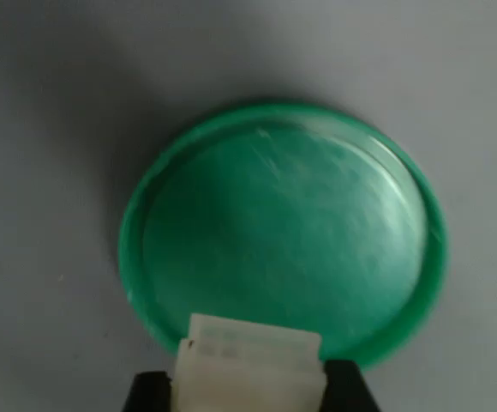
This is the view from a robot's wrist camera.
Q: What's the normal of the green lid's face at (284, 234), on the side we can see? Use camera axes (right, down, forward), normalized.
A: x=-0.02, y=0.43, z=-0.90
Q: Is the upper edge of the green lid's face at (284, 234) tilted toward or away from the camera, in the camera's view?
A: toward
